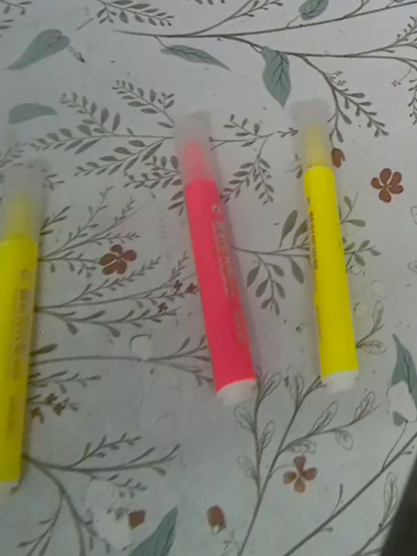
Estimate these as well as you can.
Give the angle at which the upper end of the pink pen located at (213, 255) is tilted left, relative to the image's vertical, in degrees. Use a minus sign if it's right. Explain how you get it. Ends: upper (189, 113); lower (239, 402)
Result: 10
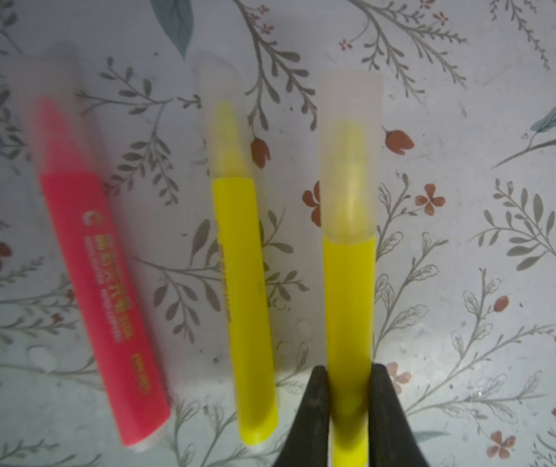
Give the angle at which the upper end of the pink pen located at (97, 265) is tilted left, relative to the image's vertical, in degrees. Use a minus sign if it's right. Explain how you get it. Ends: upper (38, 61); lower (151, 445)
Result: 16
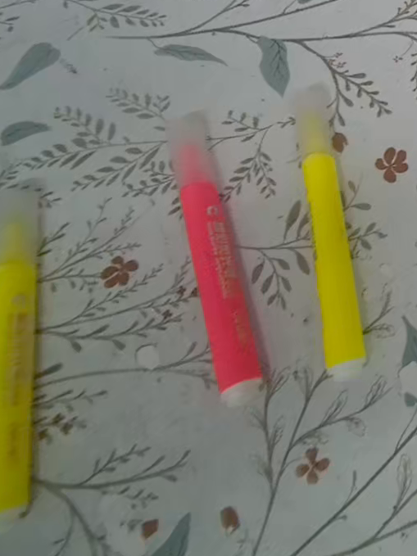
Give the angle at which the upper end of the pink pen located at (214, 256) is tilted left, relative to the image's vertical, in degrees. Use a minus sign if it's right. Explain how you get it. Ends: upper (183, 114); lower (246, 401)
Result: 12
